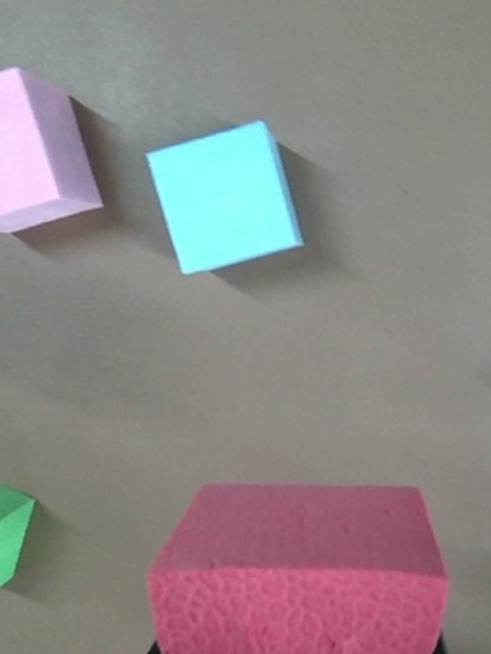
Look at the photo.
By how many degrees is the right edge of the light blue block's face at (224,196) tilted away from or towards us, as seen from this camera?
towards by 10 deg
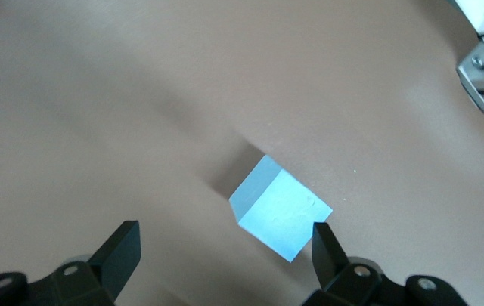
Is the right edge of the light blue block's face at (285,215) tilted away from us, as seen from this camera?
yep
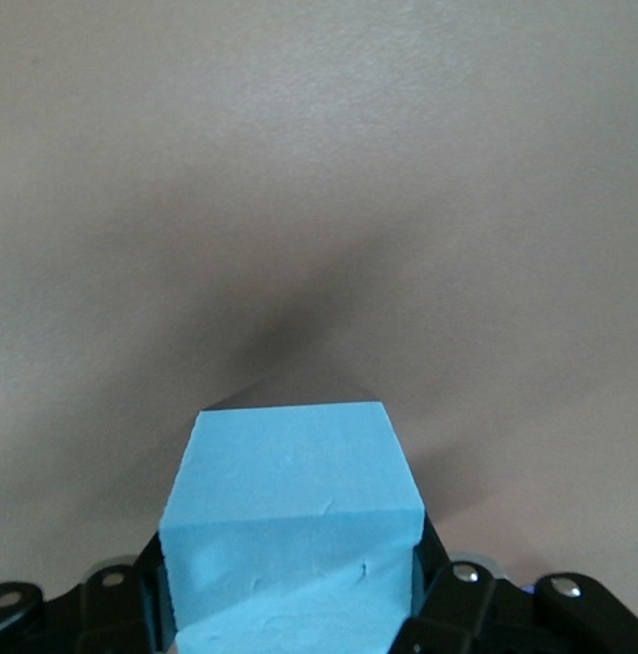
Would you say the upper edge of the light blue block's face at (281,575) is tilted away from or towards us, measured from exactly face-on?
towards
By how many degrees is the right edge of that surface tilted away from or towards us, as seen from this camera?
away by 1 deg
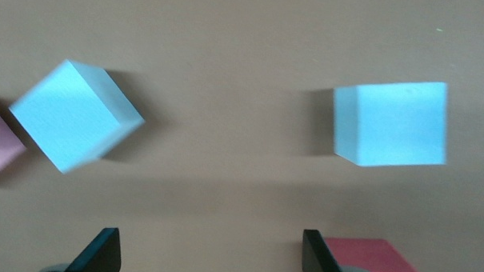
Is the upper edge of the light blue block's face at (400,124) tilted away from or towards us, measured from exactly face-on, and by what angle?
towards by 5 deg
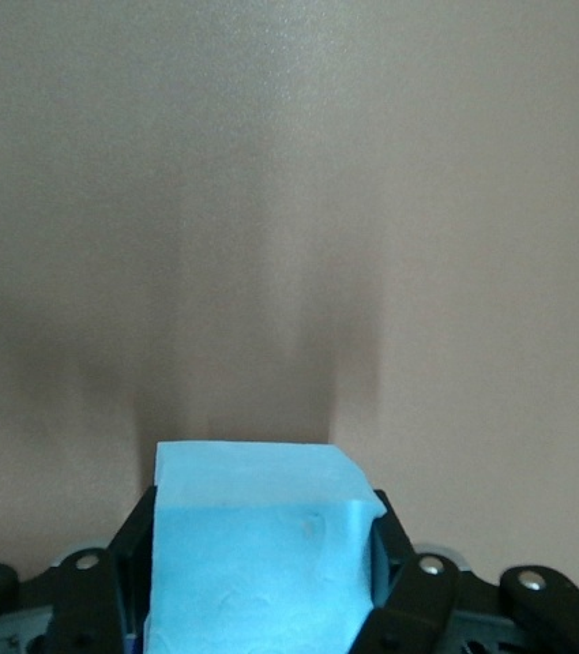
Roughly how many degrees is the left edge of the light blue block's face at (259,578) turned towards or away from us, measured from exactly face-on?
towards by 12 deg
